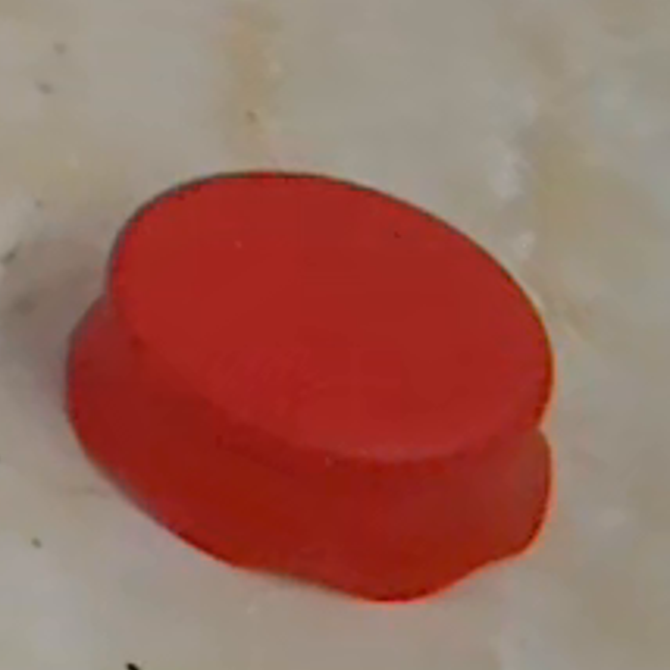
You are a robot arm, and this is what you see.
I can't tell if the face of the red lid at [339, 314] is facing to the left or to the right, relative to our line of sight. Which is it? Right
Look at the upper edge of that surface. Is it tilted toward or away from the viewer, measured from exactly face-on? Away
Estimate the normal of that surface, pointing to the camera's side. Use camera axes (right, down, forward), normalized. x=0.21, y=-0.66, z=-0.72
